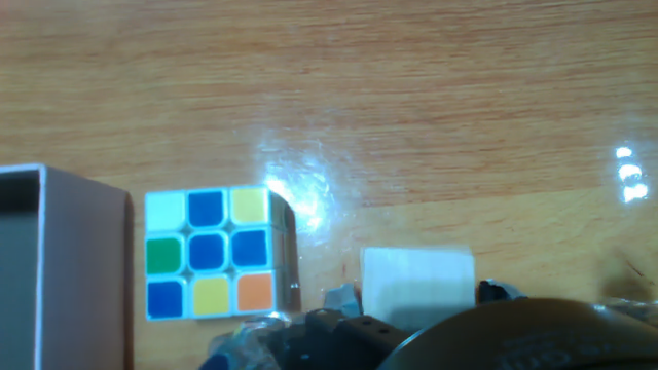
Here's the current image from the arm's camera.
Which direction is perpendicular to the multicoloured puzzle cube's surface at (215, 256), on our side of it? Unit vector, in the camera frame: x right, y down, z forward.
[-0.04, -0.15, -0.99]
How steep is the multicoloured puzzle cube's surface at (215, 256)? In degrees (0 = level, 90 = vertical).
0 deg.
